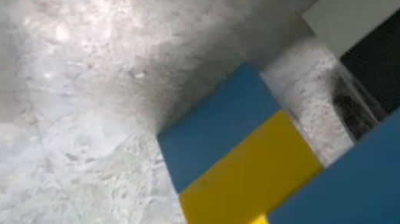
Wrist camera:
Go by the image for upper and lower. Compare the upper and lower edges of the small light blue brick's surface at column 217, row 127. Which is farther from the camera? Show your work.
Normal (right, down, forward): (-0.55, -0.51, -0.66)
Result: The upper edge.

